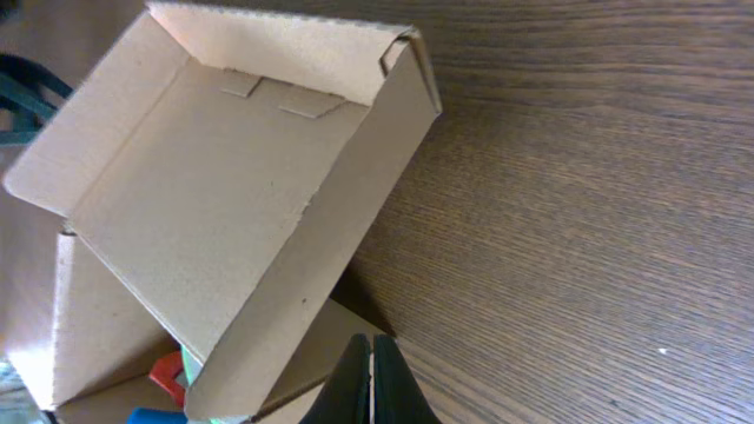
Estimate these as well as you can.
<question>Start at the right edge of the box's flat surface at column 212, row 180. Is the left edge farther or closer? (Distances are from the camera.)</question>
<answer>Farther.</answer>
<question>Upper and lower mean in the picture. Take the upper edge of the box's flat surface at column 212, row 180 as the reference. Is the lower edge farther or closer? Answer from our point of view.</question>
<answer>Closer.</answer>
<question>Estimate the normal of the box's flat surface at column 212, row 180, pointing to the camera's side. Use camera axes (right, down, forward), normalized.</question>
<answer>[-0.36, -0.39, -0.85]</answer>
